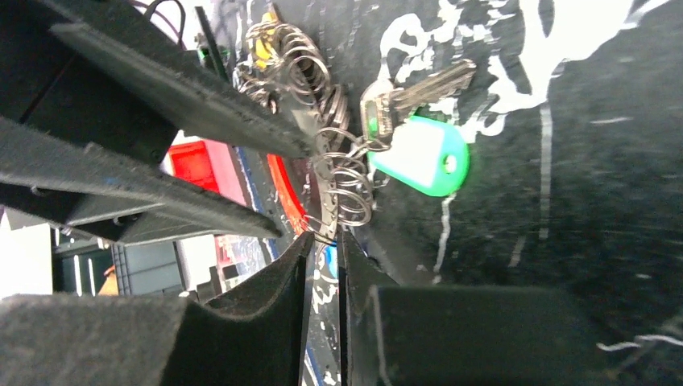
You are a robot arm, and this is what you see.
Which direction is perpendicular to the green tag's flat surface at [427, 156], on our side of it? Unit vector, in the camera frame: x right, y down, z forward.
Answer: (-0.86, 0.20, -0.46)
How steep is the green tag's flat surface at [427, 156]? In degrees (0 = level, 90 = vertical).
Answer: 3°
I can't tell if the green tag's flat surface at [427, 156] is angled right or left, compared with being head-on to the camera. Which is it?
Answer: Left
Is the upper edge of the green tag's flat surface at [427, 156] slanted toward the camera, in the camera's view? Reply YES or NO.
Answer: YES
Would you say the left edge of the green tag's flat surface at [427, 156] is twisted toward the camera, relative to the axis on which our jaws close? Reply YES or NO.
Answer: NO
